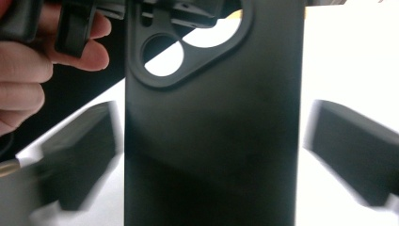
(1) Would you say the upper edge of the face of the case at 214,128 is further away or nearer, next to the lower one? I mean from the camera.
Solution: nearer
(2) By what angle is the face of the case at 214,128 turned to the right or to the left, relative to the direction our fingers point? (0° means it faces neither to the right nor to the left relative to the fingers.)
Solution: to the left by 12°
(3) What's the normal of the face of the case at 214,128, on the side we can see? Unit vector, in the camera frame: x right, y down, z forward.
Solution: (-0.19, 0.09, -0.98)
